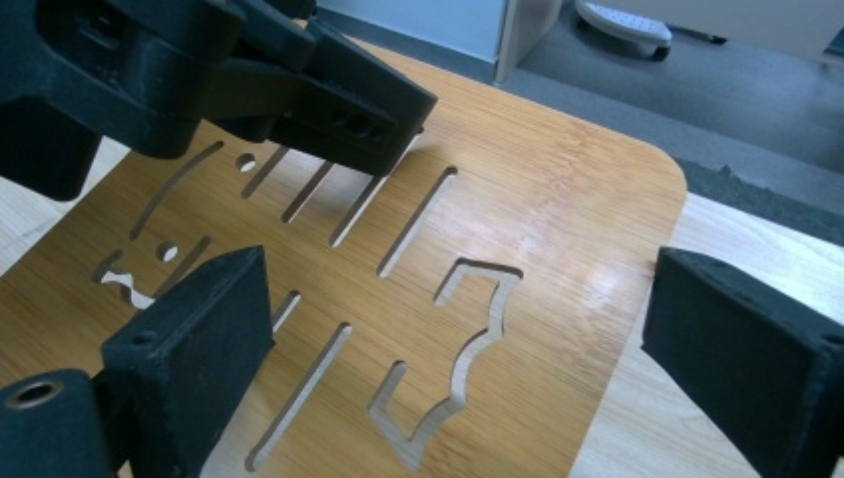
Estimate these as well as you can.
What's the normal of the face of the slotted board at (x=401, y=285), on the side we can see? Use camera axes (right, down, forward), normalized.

[-0.13, -0.42, -0.90]

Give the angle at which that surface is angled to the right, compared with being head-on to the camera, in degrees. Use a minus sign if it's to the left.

-10

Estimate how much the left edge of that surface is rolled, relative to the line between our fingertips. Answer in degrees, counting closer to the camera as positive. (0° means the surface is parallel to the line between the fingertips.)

-8

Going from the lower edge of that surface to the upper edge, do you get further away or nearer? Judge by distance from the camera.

further away

